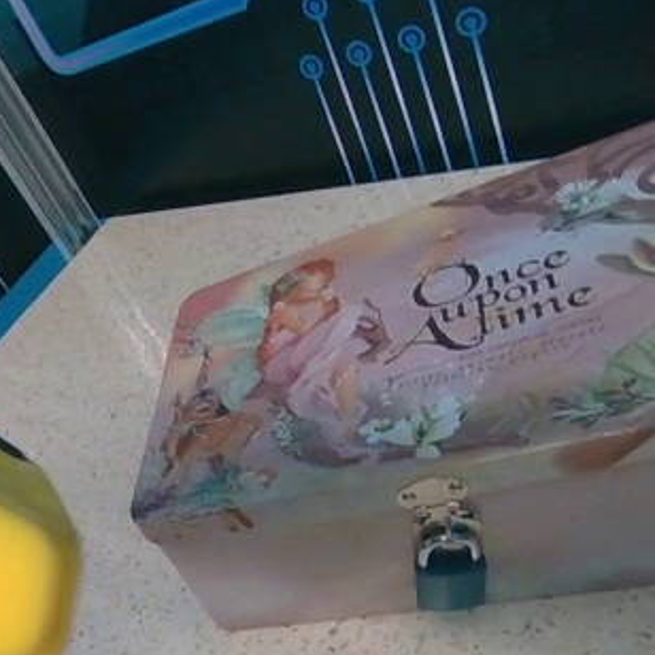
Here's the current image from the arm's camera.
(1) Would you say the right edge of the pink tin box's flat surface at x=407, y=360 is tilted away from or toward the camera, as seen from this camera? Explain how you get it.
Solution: Normal (right, down, forward): [-0.35, -0.75, -0.56]
Result: toward the camera
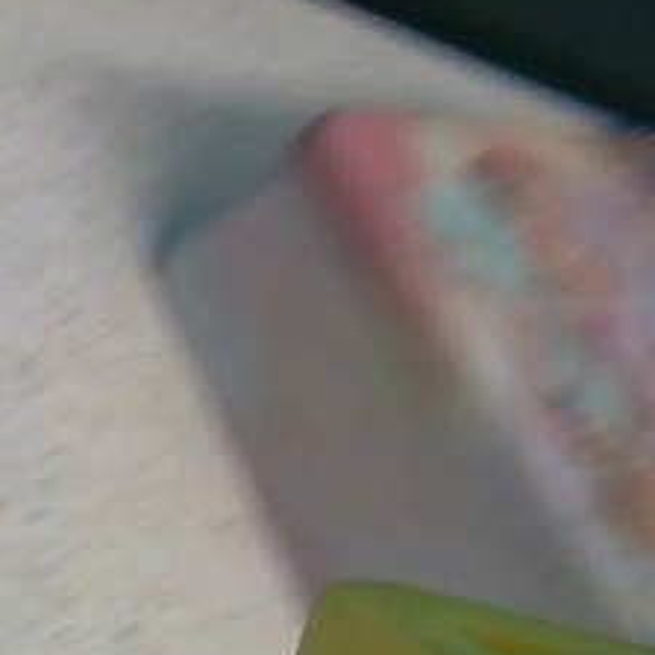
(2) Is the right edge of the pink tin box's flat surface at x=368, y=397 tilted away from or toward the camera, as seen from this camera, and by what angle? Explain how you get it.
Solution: Normal (right, down, forward): [-0.64, 0.05, -0.77]
Result: toward the camera by 39 degrees
